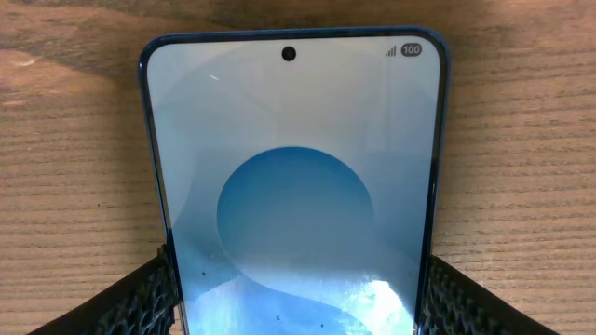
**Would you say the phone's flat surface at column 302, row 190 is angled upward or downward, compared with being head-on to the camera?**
down

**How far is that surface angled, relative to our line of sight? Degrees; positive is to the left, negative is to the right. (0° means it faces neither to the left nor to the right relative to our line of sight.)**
1

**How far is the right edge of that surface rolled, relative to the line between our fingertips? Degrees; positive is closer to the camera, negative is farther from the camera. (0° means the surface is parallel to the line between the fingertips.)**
1

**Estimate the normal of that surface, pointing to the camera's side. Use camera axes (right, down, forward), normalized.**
[-0.04, 0.29, -0.96]

